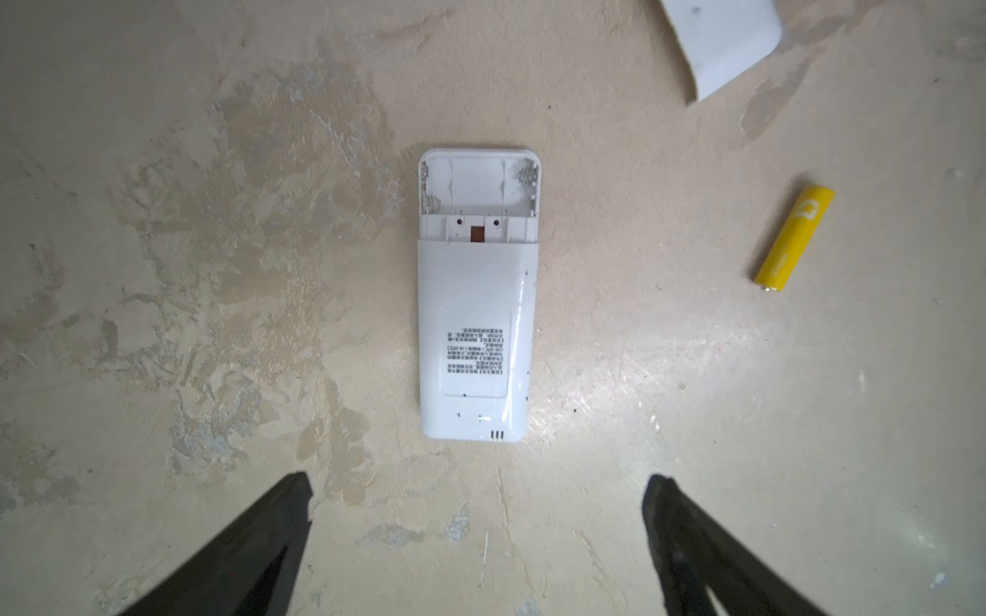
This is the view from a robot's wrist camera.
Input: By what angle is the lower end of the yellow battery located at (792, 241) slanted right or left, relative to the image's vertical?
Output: left by 28 degrees
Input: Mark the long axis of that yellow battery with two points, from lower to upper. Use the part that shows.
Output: (765, 289) and (821, 186)
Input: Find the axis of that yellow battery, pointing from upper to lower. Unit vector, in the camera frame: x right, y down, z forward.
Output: [-0.33, 0.91, 0.27]
